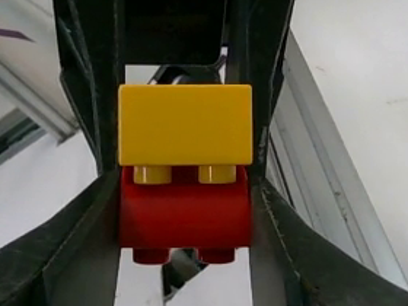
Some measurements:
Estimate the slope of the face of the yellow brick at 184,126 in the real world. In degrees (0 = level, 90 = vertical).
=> 55 degrees
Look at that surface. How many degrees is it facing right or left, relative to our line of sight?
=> right by 2 degrees
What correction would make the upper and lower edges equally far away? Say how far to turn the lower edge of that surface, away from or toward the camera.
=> turn it away from the camera by 6 degrees
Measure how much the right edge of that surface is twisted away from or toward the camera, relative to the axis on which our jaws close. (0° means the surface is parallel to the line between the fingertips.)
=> away by 5 degrees
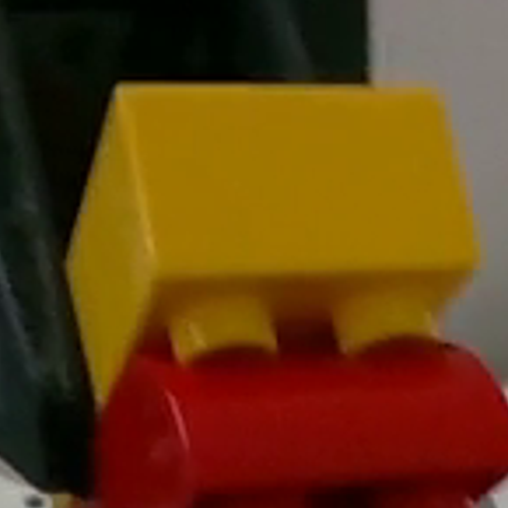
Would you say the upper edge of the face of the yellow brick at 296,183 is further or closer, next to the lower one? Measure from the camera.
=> further
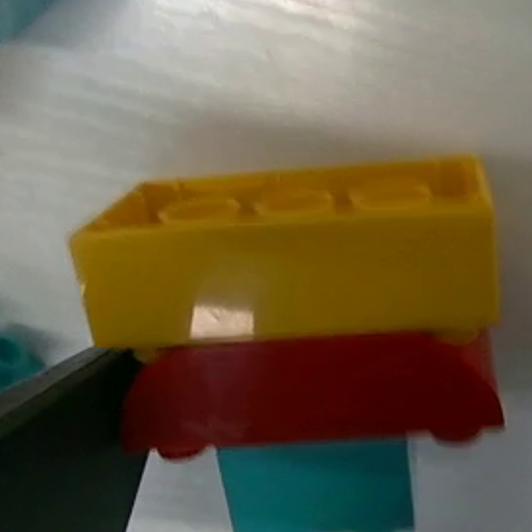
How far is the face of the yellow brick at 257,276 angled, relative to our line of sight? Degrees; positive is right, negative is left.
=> -14
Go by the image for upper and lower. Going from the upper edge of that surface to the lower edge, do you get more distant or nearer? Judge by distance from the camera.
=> more distant
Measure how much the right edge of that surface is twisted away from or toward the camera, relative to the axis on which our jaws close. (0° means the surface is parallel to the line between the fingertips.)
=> toward by 2 degrees
